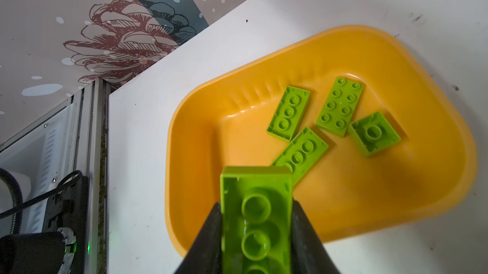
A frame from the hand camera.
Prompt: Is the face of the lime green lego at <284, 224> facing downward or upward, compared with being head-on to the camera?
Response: down

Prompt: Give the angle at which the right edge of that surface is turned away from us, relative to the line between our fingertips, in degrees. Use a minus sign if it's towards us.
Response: 1

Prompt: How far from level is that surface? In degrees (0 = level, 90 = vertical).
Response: 31°

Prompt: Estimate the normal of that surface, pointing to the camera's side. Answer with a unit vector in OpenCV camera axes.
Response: (-0.03, 0.09, -1.00)

